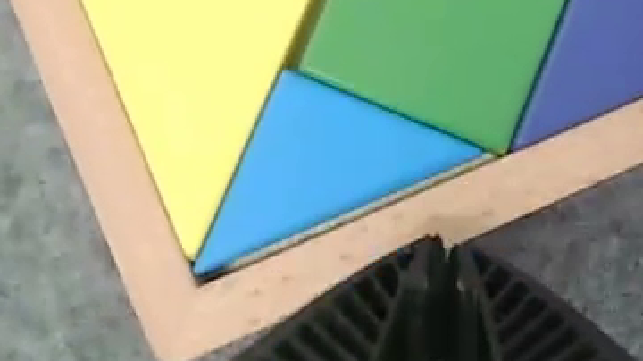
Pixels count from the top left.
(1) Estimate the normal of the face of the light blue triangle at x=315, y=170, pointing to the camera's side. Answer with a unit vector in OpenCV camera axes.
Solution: [-0.12, -0.03, -0.99]
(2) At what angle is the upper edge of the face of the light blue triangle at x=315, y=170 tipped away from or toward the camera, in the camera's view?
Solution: away by 2°
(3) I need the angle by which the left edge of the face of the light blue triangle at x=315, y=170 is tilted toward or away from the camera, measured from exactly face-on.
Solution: away by 7°
